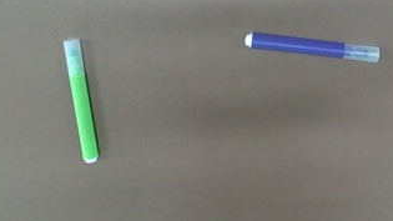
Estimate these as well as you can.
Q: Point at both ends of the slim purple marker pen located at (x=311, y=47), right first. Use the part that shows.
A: (x=379, y=54) and (x=244, y=39)
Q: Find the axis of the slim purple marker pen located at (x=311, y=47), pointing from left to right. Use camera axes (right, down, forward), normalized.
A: [0.99, 0.11, -0.10]
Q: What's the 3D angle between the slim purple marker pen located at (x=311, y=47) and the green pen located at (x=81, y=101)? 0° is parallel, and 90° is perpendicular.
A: 80°
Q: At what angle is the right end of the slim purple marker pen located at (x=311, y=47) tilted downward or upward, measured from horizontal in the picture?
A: 7° down
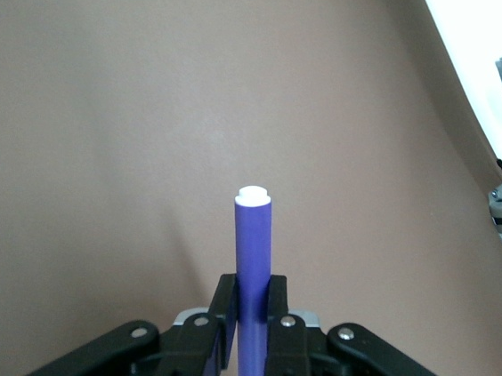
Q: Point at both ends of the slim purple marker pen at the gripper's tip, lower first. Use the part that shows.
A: (x=253, y=375) and (x=252, y=186)
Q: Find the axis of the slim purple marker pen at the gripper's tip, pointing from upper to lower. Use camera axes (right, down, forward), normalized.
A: [0.00, 0.96, 0.27]
